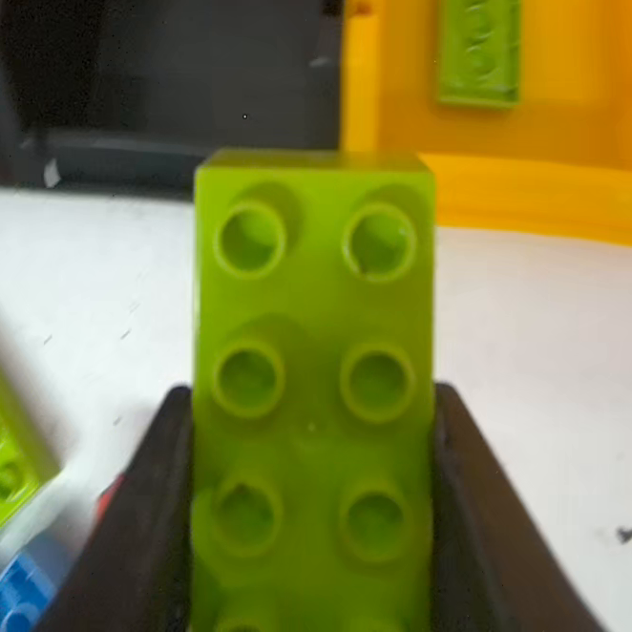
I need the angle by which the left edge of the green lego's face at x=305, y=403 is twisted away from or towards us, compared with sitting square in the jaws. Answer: away by 3 degrees
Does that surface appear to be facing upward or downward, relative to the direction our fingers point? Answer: up
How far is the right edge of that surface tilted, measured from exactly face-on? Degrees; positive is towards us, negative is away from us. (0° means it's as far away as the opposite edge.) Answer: 2
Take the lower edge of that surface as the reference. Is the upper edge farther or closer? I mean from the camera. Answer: closer
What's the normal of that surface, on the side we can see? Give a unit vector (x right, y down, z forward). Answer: [-0.02, 0.28, -0.96]
